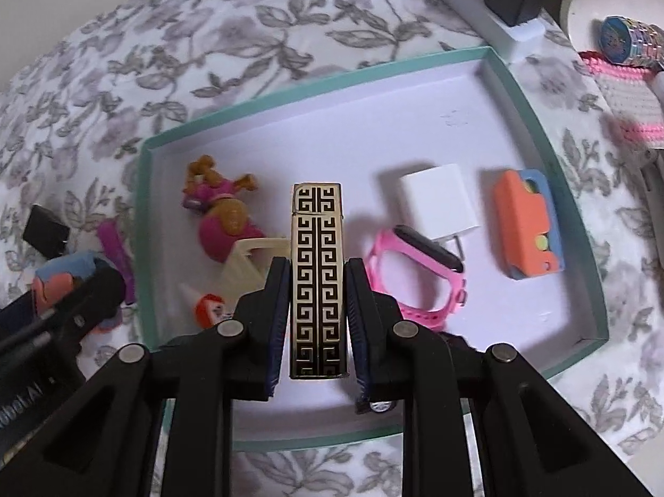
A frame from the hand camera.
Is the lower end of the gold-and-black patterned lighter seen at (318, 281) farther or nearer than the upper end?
nearer
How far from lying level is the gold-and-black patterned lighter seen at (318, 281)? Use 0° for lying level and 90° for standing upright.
13°
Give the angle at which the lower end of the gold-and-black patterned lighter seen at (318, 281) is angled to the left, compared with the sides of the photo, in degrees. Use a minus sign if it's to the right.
-1
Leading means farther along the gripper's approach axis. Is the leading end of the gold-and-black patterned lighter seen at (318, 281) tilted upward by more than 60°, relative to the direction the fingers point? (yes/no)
no
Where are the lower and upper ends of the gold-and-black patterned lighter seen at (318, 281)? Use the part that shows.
(320, 379) and (316, 183)
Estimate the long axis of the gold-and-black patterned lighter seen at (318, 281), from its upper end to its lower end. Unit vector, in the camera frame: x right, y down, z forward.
[0.04, 0.92, -0.40]
